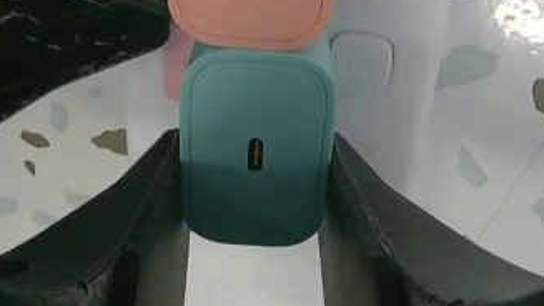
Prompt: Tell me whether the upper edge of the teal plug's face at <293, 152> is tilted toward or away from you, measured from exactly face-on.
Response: Toward.

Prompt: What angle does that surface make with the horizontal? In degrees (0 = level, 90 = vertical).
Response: 7°.

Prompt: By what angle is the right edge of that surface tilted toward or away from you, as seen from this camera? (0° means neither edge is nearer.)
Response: Toward by 1°.

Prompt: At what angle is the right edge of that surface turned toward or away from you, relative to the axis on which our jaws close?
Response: Toward by 3°.

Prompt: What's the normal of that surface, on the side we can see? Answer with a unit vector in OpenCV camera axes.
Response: x=-0.05, y=0.54, z=-0.84

